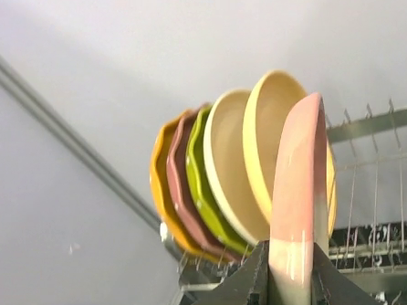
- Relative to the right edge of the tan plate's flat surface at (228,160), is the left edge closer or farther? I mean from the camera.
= Closer.
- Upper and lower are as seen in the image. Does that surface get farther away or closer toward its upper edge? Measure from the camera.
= Farther away.
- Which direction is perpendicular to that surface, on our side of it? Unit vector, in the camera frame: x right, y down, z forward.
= [0.55, -0.40, -0.73]
